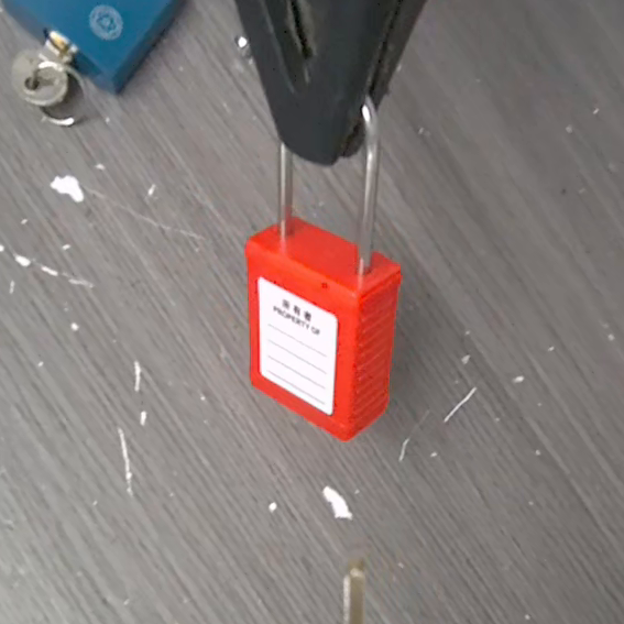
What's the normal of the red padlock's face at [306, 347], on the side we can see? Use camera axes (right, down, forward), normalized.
[-0.58, 0.41, -0.70]
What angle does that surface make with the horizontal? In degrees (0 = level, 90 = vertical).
61 degrees
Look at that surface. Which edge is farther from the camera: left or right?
The left edge
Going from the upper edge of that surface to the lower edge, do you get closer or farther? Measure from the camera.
Farther
